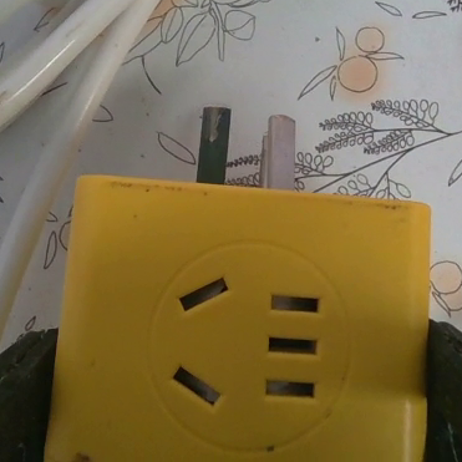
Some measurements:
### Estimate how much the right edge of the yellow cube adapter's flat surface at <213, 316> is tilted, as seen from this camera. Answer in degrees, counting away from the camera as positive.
1

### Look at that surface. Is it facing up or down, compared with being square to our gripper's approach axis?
Up.

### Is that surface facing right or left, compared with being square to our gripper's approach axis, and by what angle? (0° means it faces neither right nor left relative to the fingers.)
4° right.

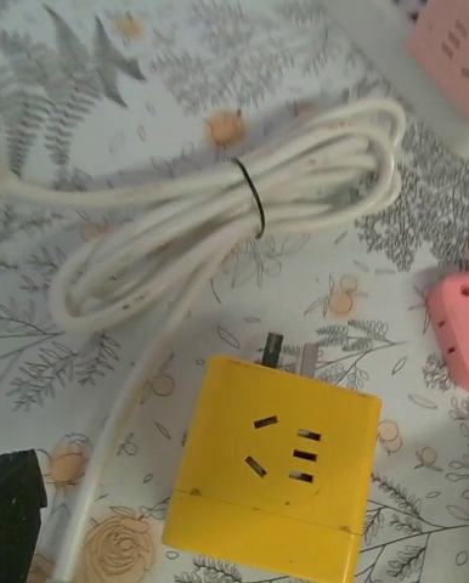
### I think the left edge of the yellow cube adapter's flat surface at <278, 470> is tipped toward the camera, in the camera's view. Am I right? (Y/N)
Y

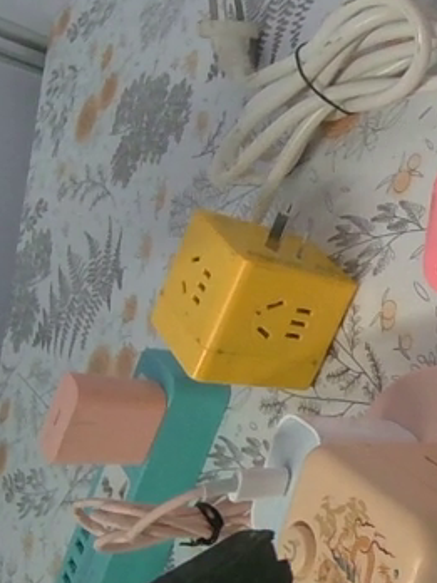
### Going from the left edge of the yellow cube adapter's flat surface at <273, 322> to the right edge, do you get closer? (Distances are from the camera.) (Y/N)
N

